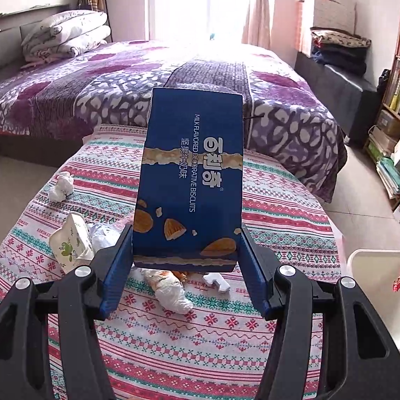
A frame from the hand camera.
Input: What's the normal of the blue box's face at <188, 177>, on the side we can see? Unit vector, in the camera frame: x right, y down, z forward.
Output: [0.11, -0.11, -0.99]
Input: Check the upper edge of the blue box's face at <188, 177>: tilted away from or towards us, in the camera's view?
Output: Away
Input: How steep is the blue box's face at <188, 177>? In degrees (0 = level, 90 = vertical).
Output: 34 deg
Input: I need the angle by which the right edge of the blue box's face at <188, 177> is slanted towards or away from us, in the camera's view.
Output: 3 deg away
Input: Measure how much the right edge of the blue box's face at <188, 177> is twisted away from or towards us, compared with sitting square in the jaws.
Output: 1 deg away
